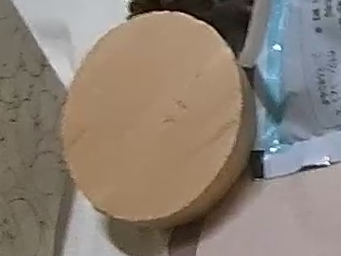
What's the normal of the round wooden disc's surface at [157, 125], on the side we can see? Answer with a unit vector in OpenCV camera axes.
x=-0.39, y=-0.28, z=-0.88

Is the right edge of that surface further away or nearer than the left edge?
Nearer

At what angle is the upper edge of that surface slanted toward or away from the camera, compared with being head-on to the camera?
18 deg away from the camera

